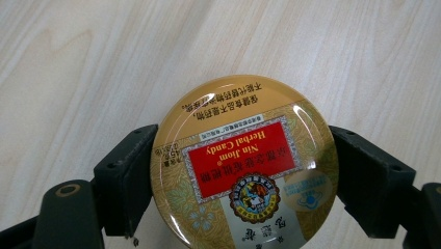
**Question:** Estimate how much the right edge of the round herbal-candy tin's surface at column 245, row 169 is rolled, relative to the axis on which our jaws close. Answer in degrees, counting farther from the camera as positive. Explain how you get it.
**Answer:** Normal (right, down, forward): x=0.03, y=-0.08, z=-1.00
Line between the fingertips: x=1.00, y=0.00, z=0.00
Result: 2

